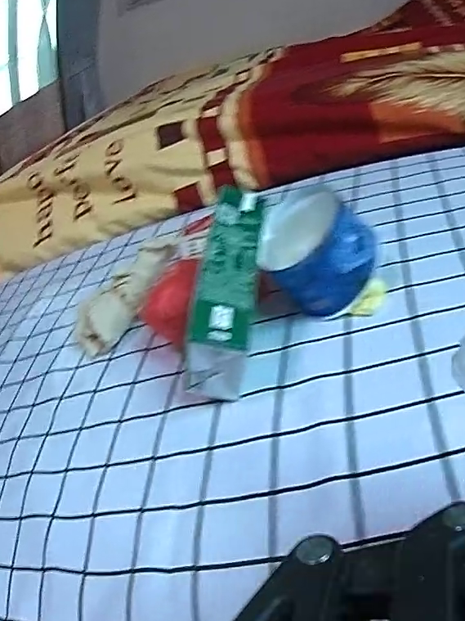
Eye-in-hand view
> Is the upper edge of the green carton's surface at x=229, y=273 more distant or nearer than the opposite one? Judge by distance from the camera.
More distant
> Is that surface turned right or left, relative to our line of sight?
Right
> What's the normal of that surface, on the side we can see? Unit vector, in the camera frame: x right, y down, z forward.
[0.20, -0.62, -0.76]
